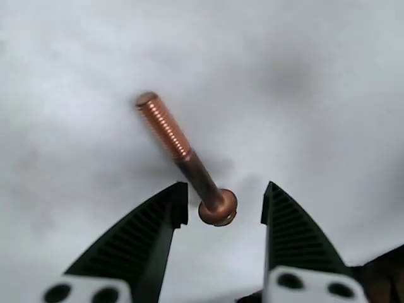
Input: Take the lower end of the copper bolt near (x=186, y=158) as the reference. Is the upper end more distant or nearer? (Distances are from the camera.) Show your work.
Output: Ends: upper (x=143, y=93); lower (x=228, y=223)
Axis, lower to upper (right, down, forward): (-0.41, -0.69, -0.59)
Result: Nearer.
